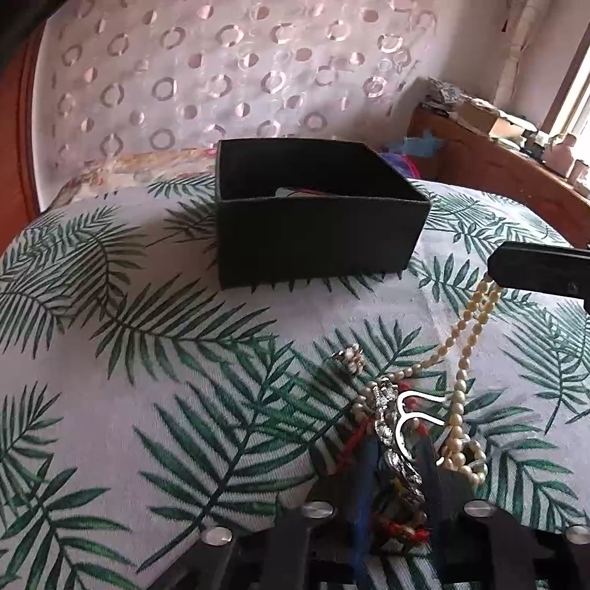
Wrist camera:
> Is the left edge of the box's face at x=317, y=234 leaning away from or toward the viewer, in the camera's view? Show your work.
Normal (right, down, forward): (0.23, 0.66, -0.71)
Result: toward
